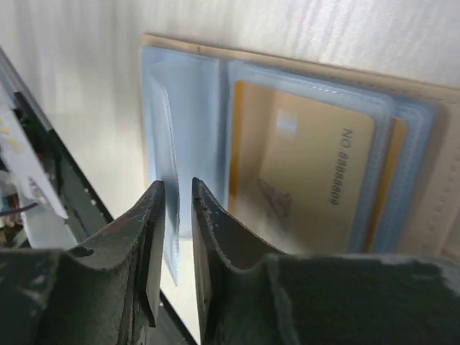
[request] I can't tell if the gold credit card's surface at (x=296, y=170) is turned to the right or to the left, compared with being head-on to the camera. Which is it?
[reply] left
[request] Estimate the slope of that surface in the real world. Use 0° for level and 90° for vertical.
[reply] 1 degree
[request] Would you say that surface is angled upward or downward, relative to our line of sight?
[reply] down
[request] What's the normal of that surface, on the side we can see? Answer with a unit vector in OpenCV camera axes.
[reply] [-0.72, 0.31, -0.62]
